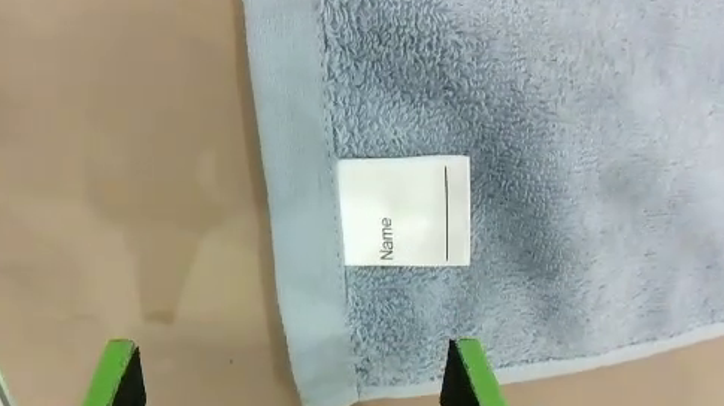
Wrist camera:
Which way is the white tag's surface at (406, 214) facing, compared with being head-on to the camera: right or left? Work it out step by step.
Normal (right, down, forward): [0.15, 0.37, -0.92]
Result: right
